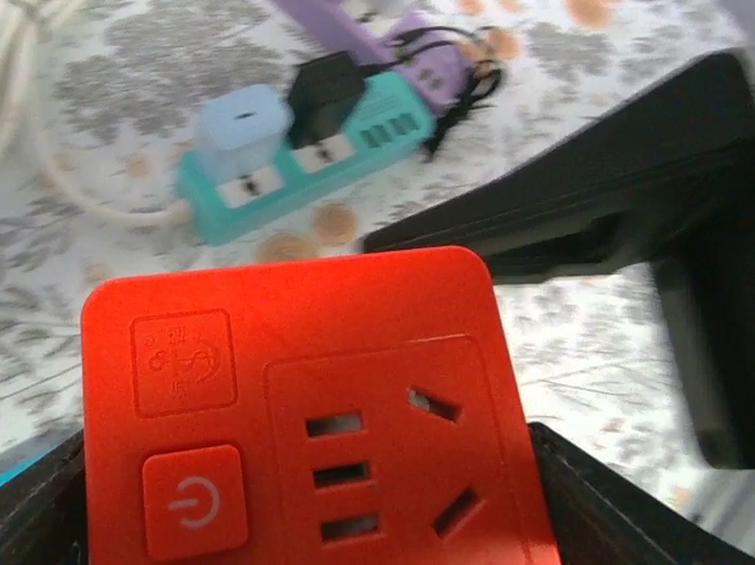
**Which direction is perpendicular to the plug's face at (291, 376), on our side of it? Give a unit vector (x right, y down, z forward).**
x=0.27, y=-0.25, z=-0.93

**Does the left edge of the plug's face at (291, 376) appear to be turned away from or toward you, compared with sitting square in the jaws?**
Toward.

